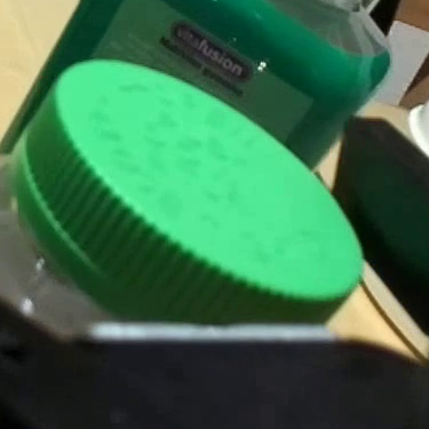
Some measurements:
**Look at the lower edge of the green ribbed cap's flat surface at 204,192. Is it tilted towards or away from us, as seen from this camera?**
towards us

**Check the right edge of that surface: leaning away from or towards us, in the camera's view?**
away from us

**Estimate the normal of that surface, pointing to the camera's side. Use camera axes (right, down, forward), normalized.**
(0.47, -0.71, -0.52)

